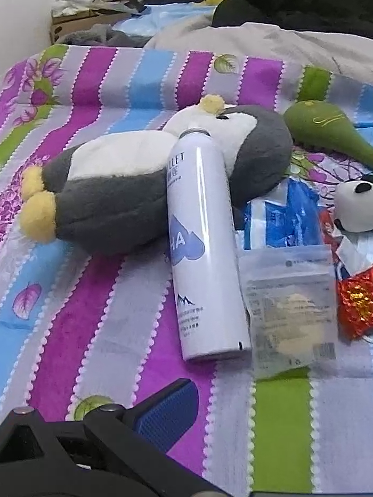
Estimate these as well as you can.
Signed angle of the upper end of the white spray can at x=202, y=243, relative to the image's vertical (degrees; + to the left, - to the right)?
6
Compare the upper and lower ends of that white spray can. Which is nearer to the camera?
lower
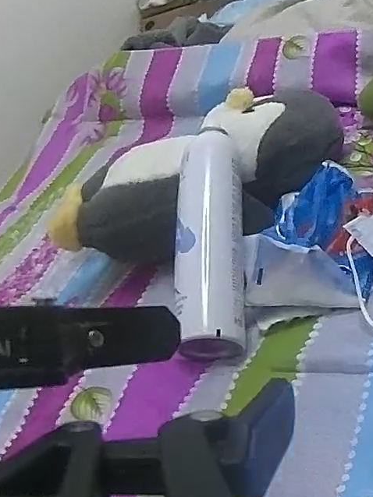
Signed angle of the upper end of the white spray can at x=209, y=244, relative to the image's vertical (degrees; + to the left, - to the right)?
0
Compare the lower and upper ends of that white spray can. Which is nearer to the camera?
lower
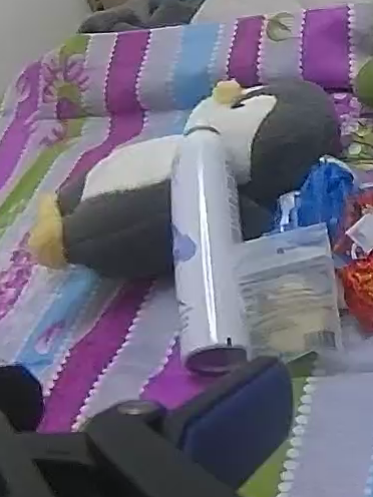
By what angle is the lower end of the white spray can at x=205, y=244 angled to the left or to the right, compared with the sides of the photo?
right by 2 deg
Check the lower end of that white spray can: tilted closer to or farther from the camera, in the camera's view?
closer
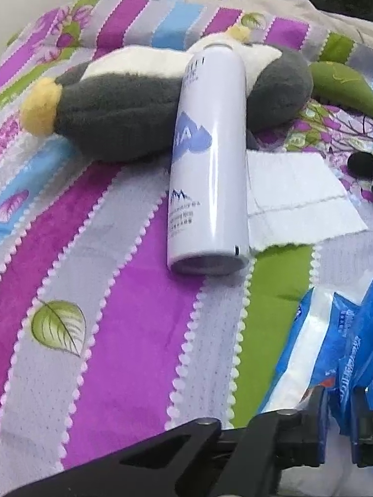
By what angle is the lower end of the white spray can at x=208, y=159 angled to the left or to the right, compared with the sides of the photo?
left by 2 deg
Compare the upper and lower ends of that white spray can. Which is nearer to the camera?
lower
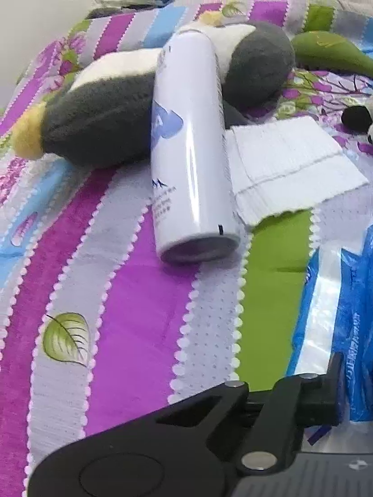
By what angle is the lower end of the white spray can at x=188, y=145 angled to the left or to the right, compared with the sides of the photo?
right by 3 deg
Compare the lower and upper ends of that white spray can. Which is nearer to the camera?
lower
